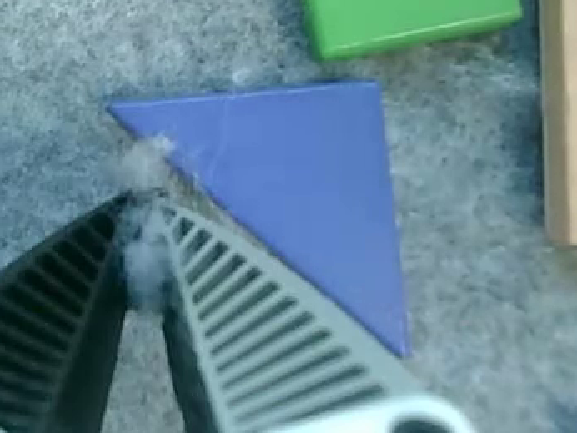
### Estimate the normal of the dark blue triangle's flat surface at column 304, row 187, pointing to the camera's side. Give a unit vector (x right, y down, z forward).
[0.08, 0.03, -1.00]

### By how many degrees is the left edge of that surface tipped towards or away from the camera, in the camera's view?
towards the camera by 6°

